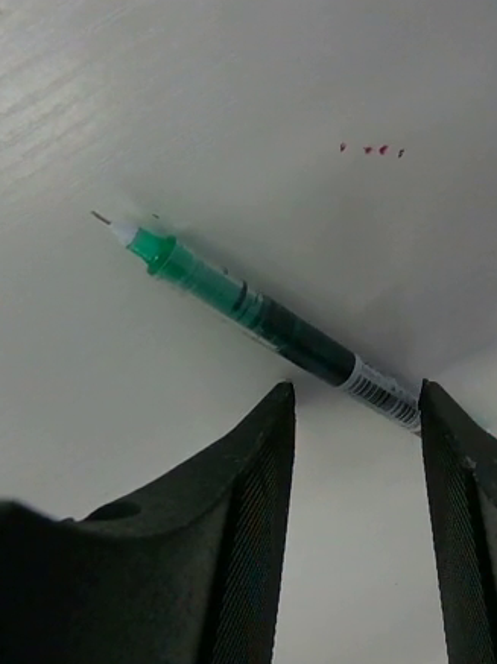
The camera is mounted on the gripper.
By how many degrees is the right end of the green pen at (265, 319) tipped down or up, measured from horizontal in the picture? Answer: Down by 32°.
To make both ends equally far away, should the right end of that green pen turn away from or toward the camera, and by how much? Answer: Turn it toward the camera by 29°.
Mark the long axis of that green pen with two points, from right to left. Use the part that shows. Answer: (425, 420) and (93, 210)
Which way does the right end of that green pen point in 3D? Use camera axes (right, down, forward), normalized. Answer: x=0.77, y=0.47, z=0.43
